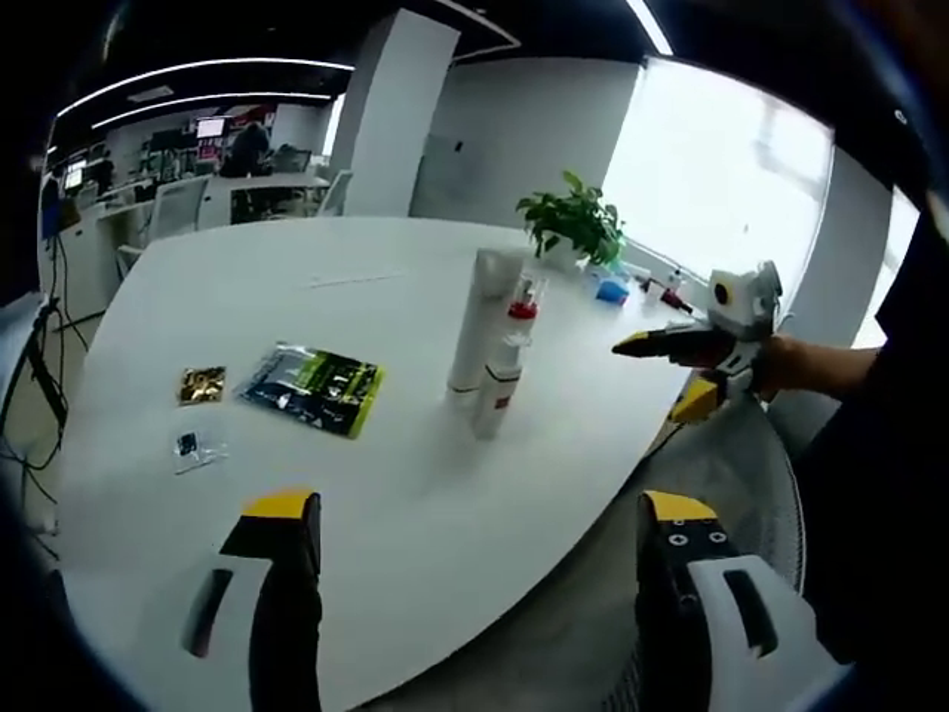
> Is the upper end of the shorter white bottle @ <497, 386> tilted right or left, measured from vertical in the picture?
right
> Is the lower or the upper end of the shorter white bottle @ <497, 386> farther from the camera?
the lower end
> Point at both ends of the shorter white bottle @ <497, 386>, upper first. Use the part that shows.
<516, 333> and <479, 438>
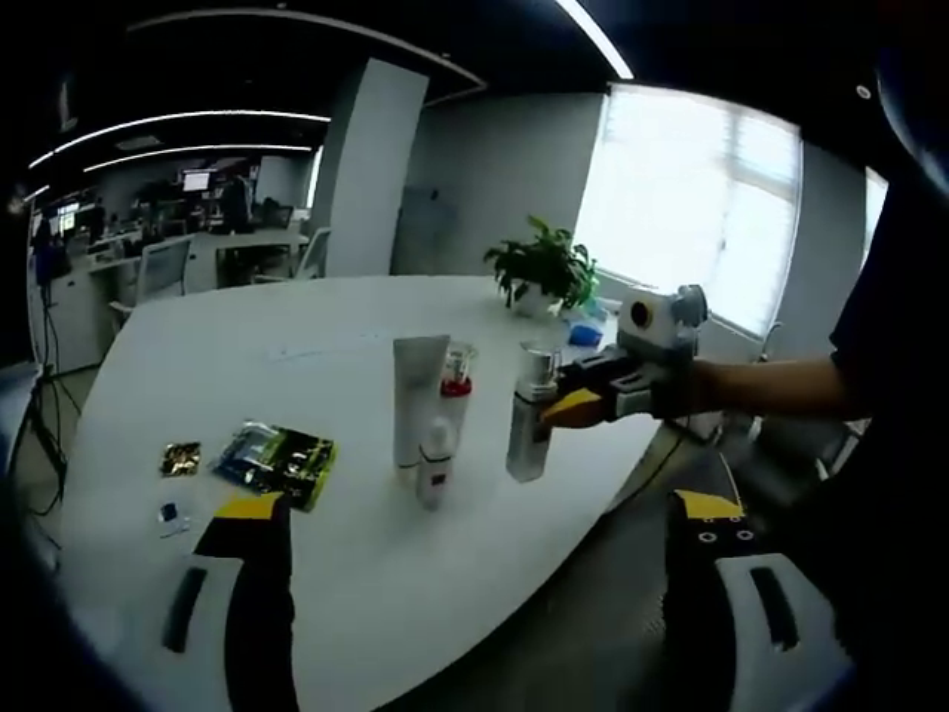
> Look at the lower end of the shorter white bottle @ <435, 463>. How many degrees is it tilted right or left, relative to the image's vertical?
left by 10°
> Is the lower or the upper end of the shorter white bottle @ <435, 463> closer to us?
the upper end
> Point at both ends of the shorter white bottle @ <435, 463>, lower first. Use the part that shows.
<427, 509> and <443, 417>
